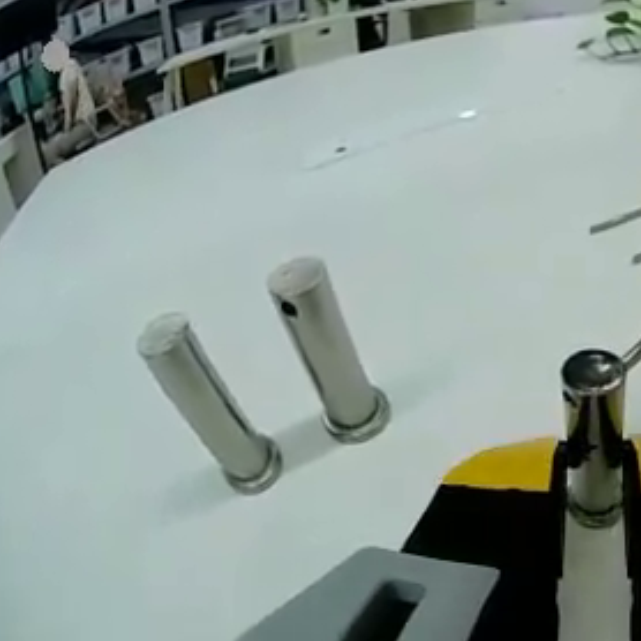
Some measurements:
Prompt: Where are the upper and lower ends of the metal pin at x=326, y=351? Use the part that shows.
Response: x=291, y=260 and x=368, y=439

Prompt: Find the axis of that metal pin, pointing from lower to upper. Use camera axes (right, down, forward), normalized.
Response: [-0.30, -0.75, -0.59]

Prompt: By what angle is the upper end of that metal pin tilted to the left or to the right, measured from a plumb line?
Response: 1° right

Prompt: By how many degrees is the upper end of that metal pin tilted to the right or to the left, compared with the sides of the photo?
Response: 23° left

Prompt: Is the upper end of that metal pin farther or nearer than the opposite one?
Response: Nearer

